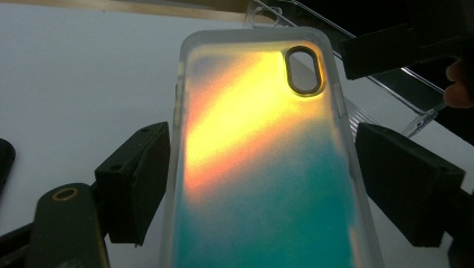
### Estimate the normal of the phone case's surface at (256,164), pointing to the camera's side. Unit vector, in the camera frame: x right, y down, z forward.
(-0.06, -0.34, -0.94)

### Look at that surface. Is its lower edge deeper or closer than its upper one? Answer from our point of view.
Closer

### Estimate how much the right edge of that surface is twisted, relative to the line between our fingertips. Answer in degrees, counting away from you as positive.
-3

